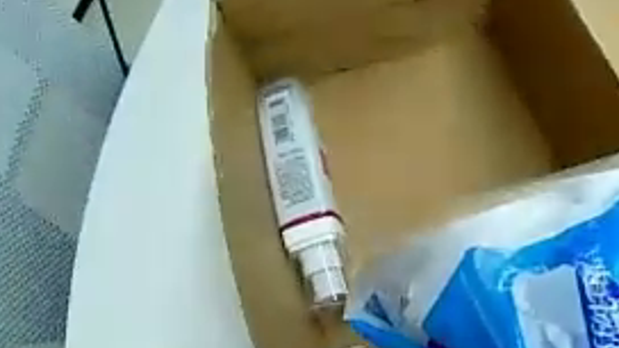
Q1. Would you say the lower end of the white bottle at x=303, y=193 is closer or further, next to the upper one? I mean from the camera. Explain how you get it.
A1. Ends: lower x=335, y=304; upper x=279, y=80
Axis, upper to lower (right, down, forward): [0.23, 0.89, -0.39]
Result: closer

